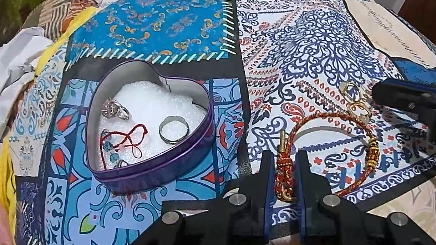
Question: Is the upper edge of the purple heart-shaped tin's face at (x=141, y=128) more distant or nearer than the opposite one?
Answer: more distant

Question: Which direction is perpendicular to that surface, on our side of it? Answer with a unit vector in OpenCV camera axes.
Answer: (-0.03, -0.59, -0.80)

